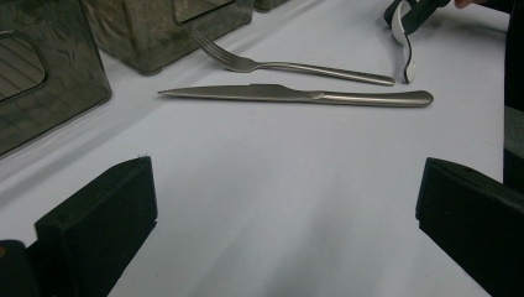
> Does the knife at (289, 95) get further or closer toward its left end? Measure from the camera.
Closer.
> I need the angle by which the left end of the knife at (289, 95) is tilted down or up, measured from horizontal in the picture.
Up by 3 deg.
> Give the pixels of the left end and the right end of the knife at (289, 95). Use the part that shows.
(158, 89) and (432, 102)
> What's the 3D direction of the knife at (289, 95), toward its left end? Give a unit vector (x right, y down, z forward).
[-0.99, -0.02, -0.13]
